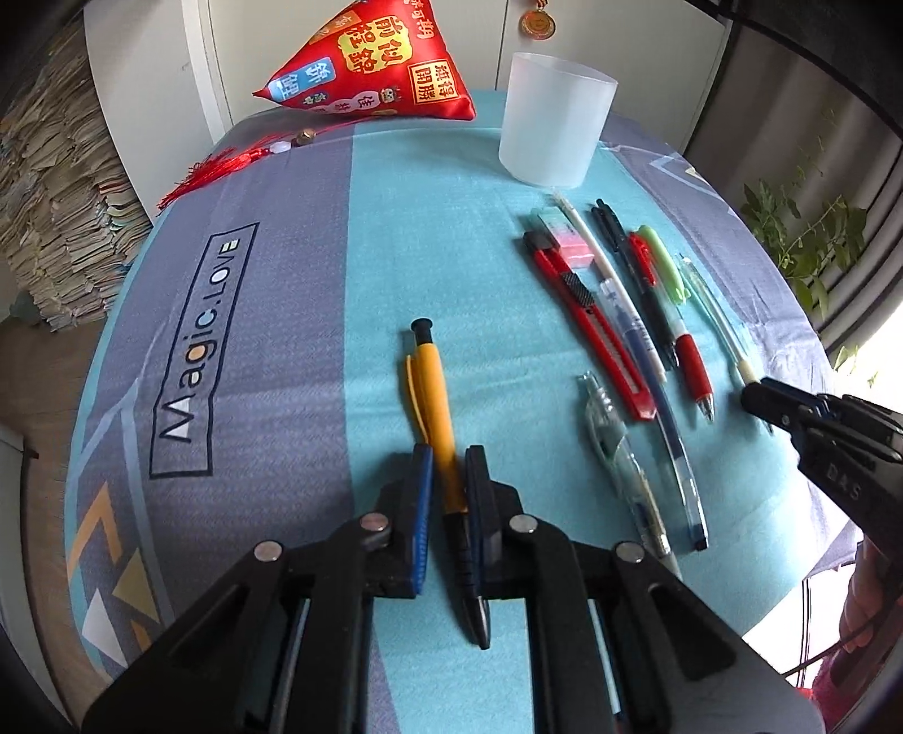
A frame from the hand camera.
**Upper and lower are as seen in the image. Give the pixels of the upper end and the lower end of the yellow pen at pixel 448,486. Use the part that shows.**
416,319 and 484,649

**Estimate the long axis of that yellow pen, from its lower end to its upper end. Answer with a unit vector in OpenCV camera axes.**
[-0.20, -0.87, 0.45]

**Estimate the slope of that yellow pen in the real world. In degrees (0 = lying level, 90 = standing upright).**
1 degree

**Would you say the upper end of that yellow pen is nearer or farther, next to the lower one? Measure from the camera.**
farther

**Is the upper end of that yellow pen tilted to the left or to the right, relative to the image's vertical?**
left

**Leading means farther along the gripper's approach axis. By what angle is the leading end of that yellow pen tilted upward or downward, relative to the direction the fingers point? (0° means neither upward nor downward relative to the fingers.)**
48 degrees up

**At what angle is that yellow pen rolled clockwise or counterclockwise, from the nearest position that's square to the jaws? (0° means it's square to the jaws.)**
15 degrees CCW

